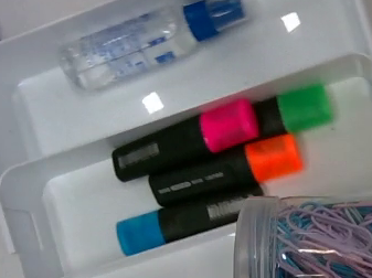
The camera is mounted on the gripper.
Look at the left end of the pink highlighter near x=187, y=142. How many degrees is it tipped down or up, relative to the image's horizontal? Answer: Down by 22°
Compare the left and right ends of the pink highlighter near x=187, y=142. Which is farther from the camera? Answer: The left end
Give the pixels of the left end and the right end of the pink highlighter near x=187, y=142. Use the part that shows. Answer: x=114, y=171 and x=255, y=115
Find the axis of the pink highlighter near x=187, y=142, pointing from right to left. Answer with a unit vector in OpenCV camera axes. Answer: (-0.82, 0.36, 0.45)
